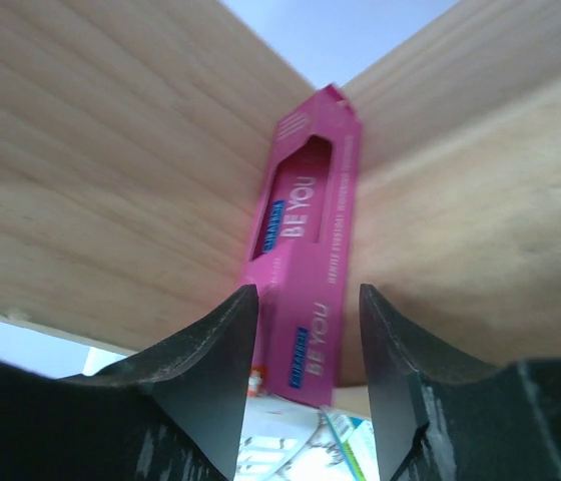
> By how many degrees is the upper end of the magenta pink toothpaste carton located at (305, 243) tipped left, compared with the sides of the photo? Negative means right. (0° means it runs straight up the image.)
-7
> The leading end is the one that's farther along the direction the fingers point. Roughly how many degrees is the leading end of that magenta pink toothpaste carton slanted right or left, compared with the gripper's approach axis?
5 degrees right
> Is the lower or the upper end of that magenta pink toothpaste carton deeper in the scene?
The upper end
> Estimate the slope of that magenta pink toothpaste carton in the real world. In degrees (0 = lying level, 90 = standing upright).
1 degree
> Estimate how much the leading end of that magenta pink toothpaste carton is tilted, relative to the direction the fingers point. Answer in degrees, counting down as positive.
-6
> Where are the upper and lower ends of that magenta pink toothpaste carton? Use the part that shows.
(323, 84) and (286, 403)
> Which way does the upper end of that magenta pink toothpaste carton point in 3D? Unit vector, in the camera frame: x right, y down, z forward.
[0.13, -0.83, 0.55]
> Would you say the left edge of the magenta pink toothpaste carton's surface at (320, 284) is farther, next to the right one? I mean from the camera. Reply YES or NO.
NO
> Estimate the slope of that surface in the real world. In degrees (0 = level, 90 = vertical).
82 degrees
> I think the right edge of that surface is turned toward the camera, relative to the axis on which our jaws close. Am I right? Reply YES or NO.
NO
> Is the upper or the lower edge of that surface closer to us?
The lower edge
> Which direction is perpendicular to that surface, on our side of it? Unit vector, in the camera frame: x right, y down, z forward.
[0.52, -0.35, -0.78]
